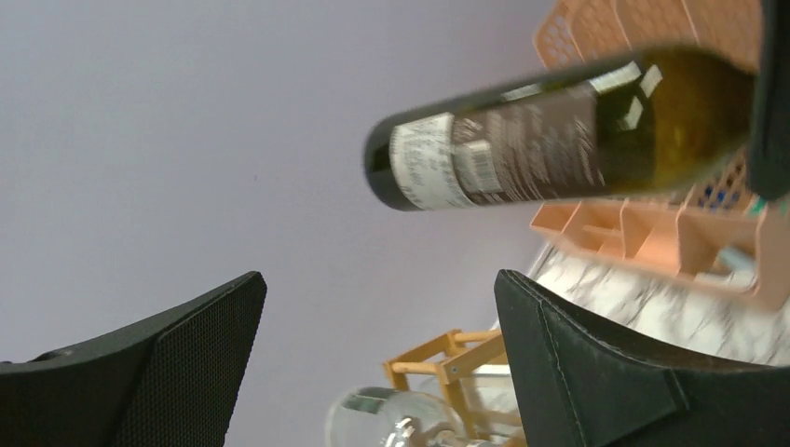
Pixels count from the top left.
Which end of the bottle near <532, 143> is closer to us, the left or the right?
right
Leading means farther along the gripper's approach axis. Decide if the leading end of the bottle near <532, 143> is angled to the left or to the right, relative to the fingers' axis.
left
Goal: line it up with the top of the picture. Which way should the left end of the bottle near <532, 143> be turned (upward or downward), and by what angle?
turn it up by 11 degrees
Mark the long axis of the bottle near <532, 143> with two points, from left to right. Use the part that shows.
<365, 175> and <756, 102>
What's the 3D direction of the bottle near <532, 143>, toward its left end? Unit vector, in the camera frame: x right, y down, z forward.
x=-0.79, y=0.07, z=0.60
